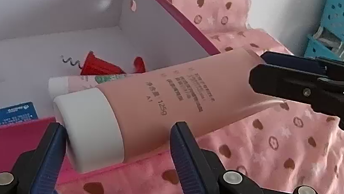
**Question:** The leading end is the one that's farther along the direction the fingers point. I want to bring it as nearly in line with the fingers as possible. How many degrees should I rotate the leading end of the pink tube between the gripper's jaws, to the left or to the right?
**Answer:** Turn it 64° left.

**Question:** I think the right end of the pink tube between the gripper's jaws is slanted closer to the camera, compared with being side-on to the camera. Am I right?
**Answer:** No.

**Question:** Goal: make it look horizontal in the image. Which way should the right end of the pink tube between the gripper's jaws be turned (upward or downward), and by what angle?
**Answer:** Turn it 19° down.

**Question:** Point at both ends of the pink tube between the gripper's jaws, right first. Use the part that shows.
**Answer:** [268, 68] and [64, 137]

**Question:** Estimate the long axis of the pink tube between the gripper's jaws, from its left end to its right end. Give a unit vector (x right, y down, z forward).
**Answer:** (0.79, -0.25, 0.56)

